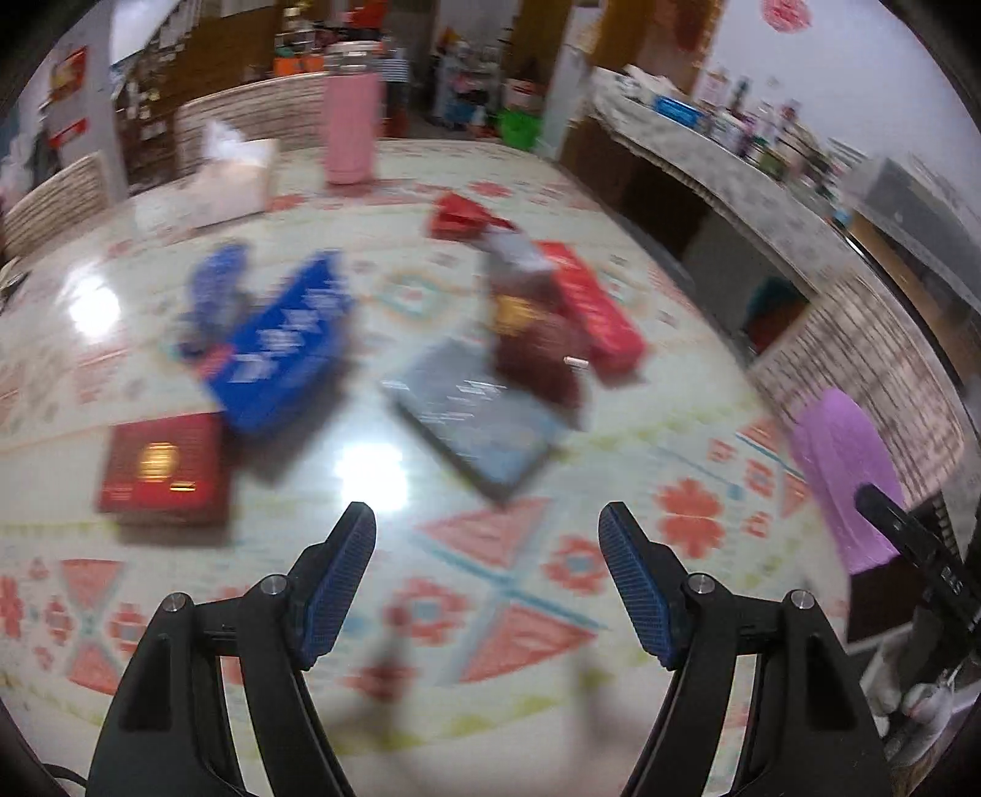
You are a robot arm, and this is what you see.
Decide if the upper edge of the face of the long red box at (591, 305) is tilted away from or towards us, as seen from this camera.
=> away from us
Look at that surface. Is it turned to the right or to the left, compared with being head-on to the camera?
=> to the right
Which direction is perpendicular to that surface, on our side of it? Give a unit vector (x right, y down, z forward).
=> (0.17, -0.58, -0.80)
